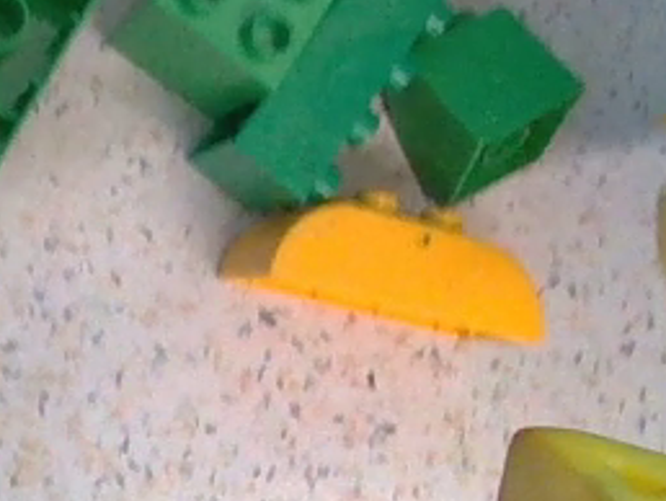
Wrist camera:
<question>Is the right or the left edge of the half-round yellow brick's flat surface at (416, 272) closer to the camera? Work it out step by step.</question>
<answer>Normal (right, down, forward): (0.42, 0.00, -0.91)
Result: The left edge.</answer>
